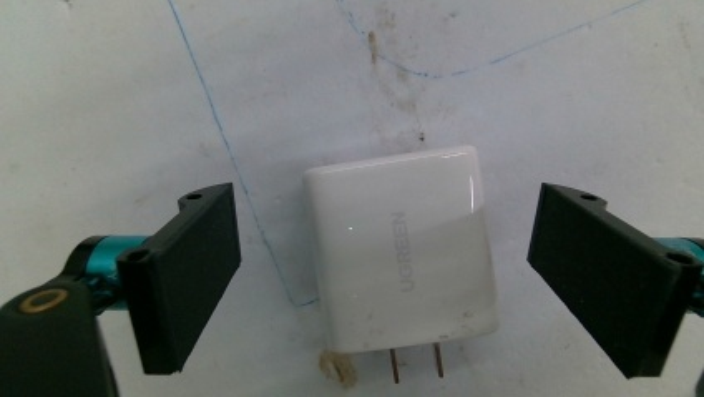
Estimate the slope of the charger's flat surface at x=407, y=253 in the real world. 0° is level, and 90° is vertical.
1°
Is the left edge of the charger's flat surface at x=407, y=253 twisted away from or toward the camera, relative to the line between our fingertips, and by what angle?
Away from the camera by 2°
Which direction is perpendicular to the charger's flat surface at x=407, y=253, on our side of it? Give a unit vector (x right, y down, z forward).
x=-0.03, y=0.01, z=-1.00
